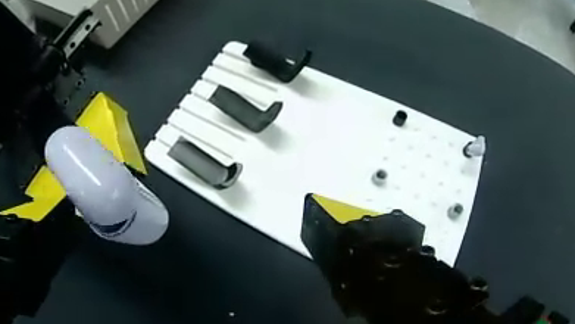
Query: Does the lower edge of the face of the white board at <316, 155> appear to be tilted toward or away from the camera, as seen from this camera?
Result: toward the camera
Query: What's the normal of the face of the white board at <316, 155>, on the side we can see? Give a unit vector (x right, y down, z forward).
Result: [0.00, -0.36, -0.93]
